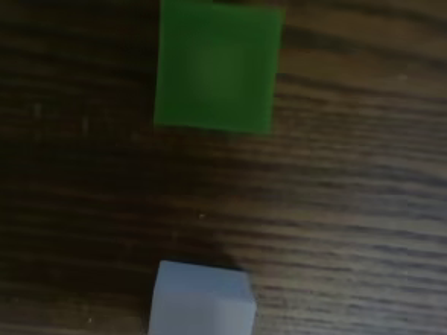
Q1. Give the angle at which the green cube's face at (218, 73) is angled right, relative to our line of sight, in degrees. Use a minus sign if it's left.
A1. 5

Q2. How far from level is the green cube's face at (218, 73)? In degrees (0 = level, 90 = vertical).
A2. 1 degree

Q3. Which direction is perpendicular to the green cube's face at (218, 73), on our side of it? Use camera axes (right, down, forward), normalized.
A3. x=0.10, y=0.06, z=-0.99

